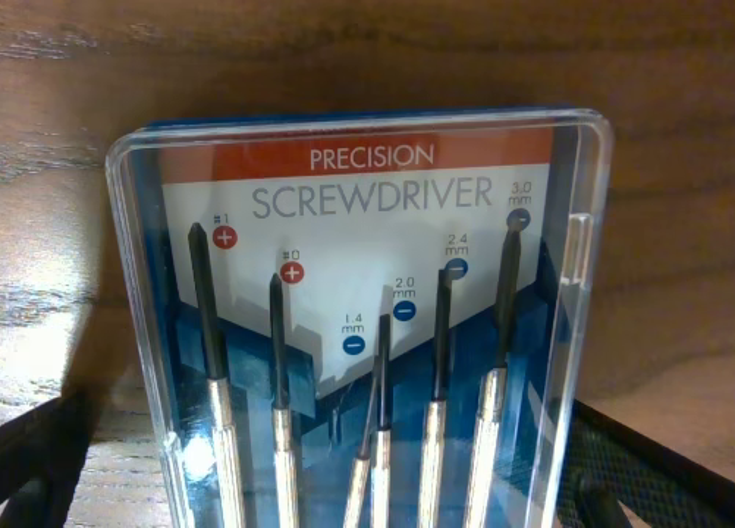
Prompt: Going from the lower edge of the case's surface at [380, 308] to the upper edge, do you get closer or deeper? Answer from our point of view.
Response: closer

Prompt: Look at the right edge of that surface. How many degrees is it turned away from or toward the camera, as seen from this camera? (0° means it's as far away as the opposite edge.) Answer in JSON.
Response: {"direction": "away", "degrees": 11}

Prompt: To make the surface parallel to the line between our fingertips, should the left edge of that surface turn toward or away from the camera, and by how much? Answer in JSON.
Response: {"turn": "away", "degrees": 3}

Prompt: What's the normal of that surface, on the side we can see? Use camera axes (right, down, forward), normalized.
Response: (0.16, 0.28, -0.95)

